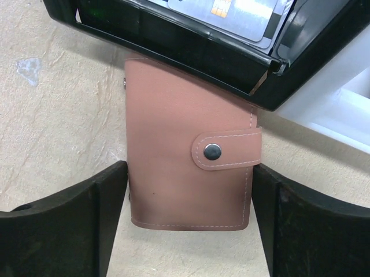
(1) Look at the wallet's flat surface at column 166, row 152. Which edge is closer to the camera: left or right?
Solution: The right edge
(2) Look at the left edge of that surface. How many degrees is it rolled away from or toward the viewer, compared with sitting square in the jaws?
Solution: Away from the viewer by 4°
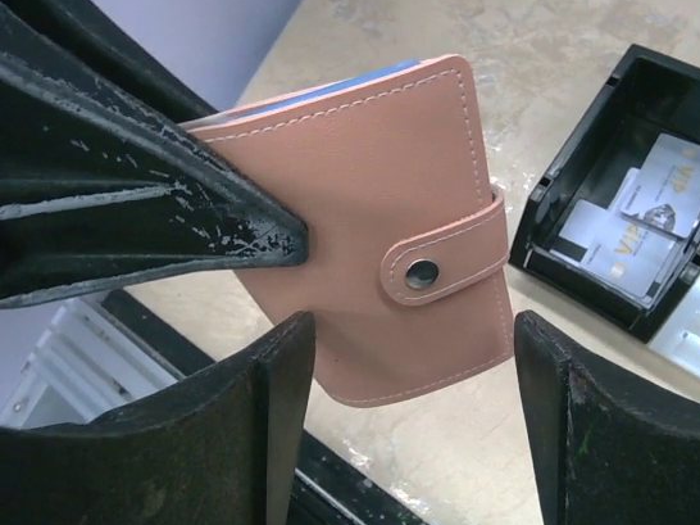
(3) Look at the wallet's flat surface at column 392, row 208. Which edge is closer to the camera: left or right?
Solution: The left edge
